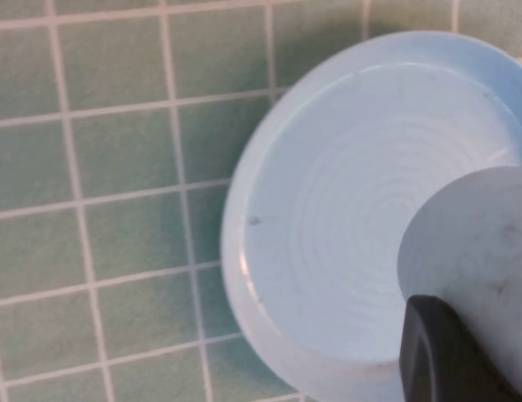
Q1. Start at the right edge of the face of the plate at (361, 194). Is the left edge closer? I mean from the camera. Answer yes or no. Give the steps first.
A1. Normal (right, down, forward): x=0.16, y=0.12, z=-0.98
Result: yes

